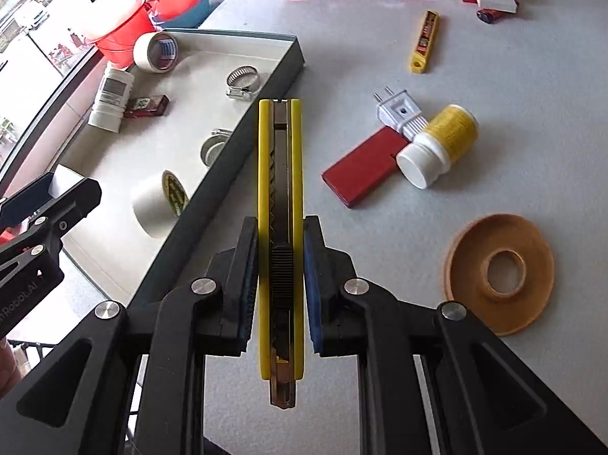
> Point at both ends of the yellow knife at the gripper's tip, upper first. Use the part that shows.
278,99 and 282,408
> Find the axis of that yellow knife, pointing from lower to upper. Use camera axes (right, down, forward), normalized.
[-0.02, -1.00, -0.01]
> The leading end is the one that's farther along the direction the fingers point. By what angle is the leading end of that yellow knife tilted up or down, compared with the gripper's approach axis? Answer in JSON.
{"direction": "up", "degrees": 61}
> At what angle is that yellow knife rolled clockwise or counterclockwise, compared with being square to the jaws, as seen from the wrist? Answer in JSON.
{"direction": "counterclockwise", "degrees": 1}
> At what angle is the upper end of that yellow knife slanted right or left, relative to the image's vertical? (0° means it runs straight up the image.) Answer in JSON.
{"direction": "left", "degrees": 1}
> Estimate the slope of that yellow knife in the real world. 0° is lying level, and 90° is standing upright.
20 deg
